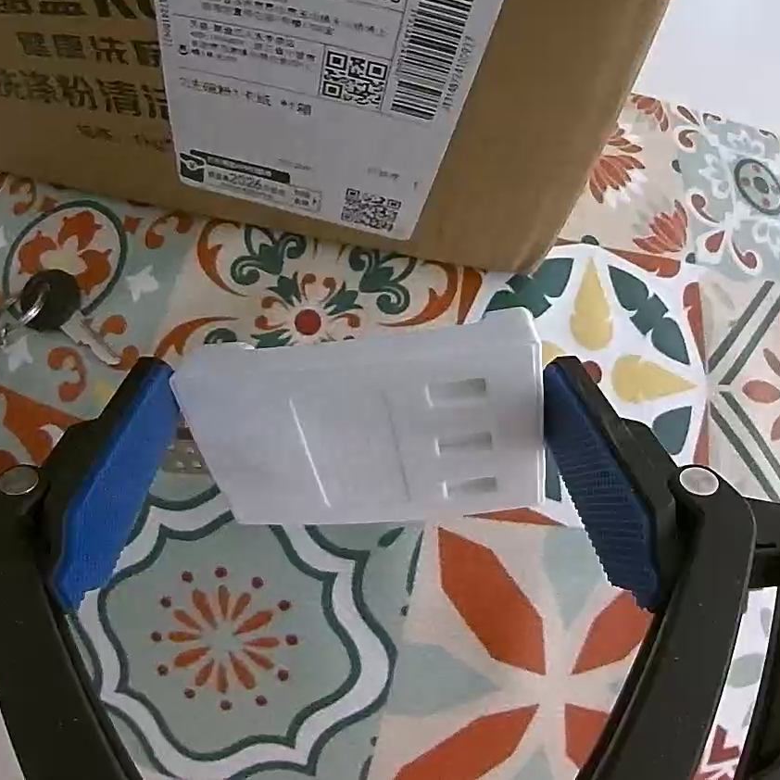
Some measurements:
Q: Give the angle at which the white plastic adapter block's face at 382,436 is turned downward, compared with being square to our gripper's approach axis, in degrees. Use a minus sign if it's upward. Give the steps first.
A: Normal (right, down, forward): [-0.03, 0.60, -0.80]
Fingers: [-0.05, -0.54, 0.84]
Result: 4
